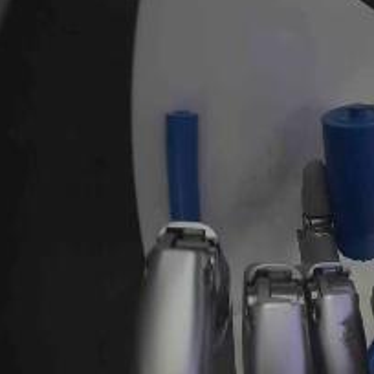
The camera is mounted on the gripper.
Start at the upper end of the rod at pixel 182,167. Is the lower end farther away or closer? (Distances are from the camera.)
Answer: Farther away
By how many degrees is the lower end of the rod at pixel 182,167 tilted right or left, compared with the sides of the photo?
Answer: 2 degrees right
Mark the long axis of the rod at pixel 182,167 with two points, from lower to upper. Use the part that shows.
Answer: 186,223 and 182,110
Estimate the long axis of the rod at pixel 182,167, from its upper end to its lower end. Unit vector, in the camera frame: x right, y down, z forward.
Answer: x=0.07, y=0.96, z=0.28
